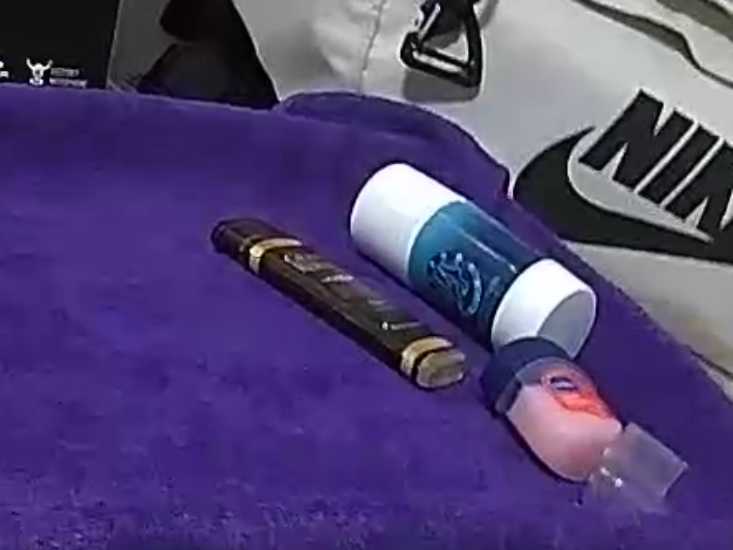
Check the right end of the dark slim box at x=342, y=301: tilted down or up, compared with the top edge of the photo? down
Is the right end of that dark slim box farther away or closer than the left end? closer
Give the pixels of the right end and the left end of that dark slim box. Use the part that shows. x=462, y=388 and x=217, y=221
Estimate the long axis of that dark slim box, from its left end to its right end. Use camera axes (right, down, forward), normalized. x=0.76, y=0.48, z=-0.44
